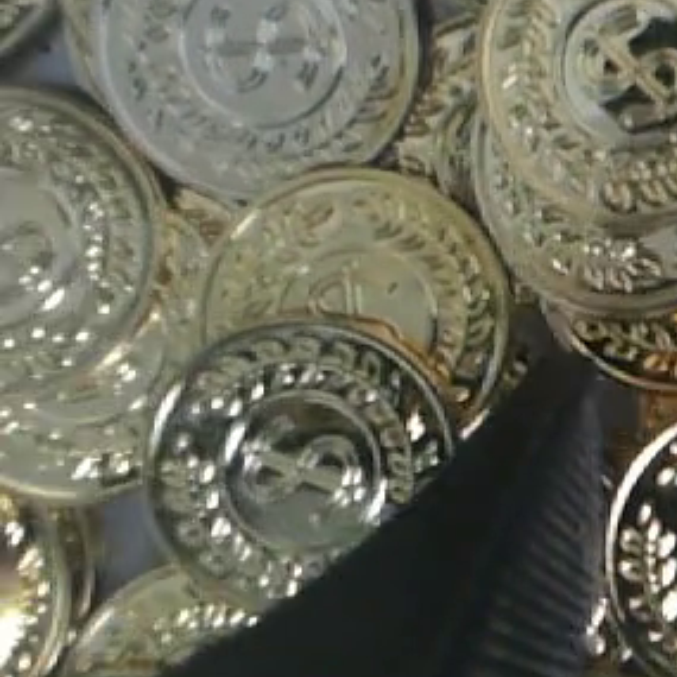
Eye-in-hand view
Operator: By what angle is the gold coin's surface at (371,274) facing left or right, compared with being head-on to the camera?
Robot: 14 degrees left
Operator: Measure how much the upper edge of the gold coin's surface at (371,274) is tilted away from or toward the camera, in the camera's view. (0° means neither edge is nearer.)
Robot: 7 degrees toward
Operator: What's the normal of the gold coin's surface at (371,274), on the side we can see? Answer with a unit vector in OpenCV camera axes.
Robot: (-0.27, 0.17, -0.95)
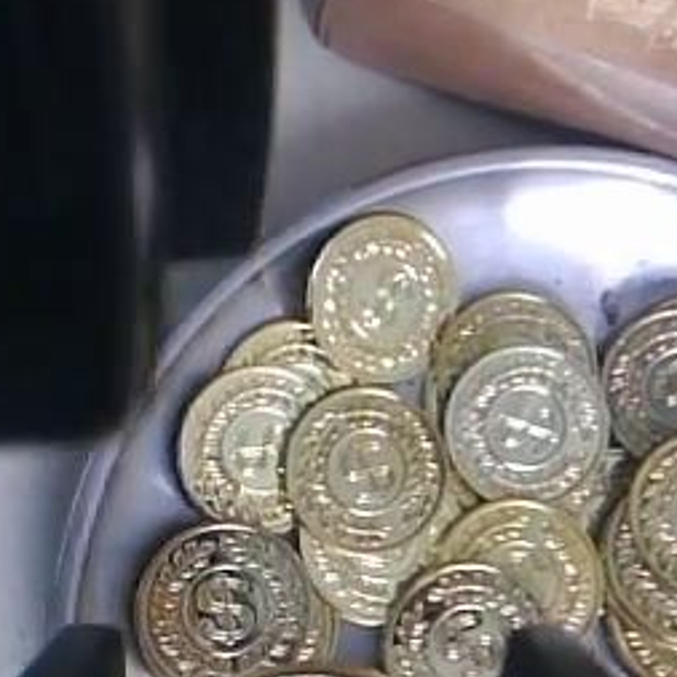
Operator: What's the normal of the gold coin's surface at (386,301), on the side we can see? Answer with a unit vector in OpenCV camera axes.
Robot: (0.30, -0.01, -0.96)
